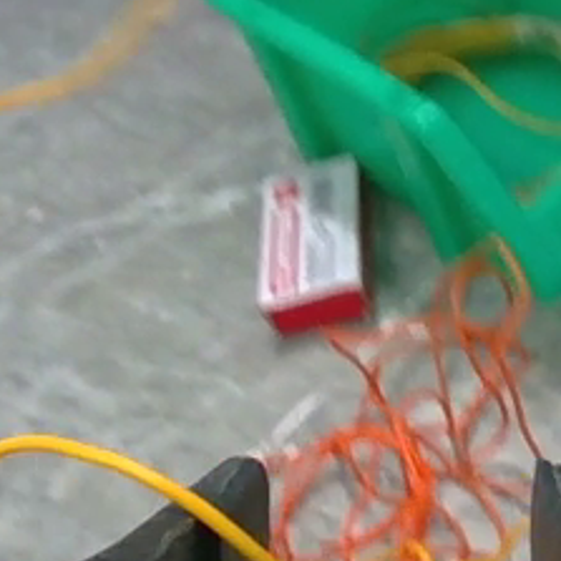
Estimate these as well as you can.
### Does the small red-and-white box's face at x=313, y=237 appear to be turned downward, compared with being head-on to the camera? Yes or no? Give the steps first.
Normal (right, down, forward): x=-0.39, y=-0.65, z=-0.65
Result: No

